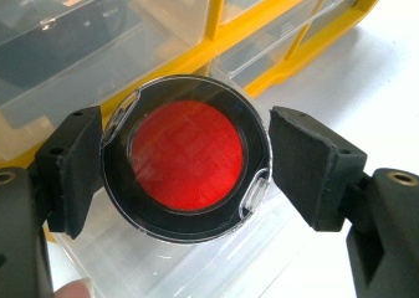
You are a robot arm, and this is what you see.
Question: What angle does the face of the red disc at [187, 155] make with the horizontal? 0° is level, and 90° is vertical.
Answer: 16 degrees

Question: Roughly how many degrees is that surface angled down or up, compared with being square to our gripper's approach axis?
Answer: 27 degrees up

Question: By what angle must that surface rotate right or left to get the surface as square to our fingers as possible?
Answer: turn it 2 degrees left

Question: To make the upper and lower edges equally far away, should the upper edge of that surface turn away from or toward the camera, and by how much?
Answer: turn it 8 degrees toward the camera

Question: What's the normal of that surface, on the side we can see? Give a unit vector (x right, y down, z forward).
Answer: x=0.18, y=-0.16, z=-0.97

